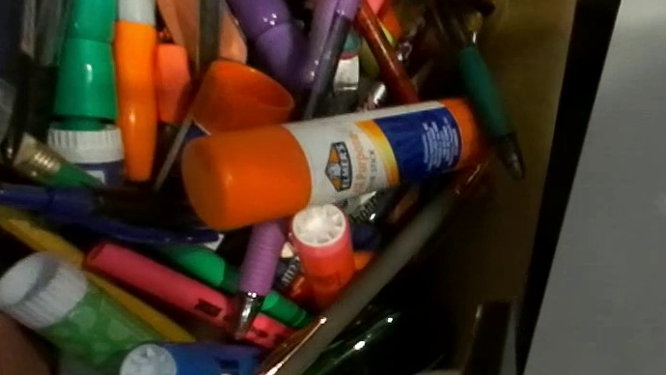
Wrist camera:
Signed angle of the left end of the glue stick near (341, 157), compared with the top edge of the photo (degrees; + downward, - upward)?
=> 12
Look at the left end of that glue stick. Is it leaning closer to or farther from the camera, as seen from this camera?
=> Closer to the camera.
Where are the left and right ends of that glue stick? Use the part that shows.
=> (186, 189) and (480, 129)
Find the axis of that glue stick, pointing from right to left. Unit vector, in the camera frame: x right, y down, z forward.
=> (-0.85, 0.22, -0.48)
